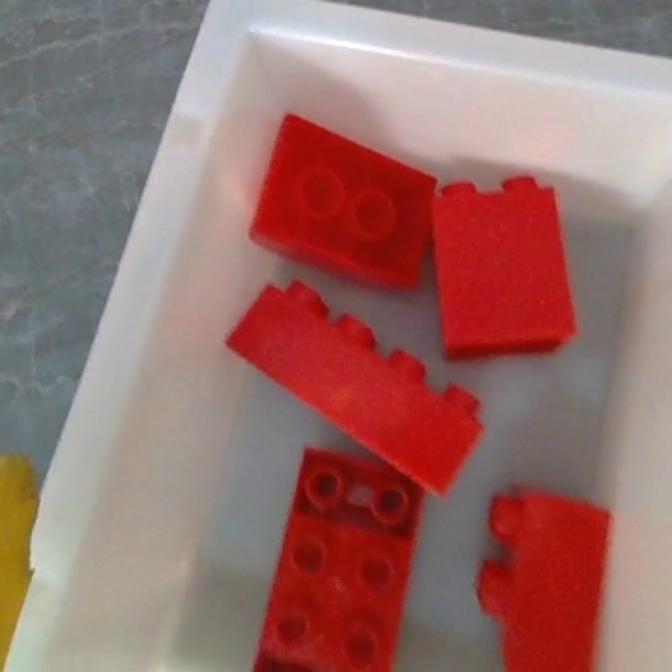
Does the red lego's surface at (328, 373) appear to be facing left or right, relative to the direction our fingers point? left
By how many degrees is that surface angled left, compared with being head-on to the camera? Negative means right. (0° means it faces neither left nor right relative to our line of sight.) 9
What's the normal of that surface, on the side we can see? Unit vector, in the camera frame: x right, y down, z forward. (-0.14, -0.17, -0.98)
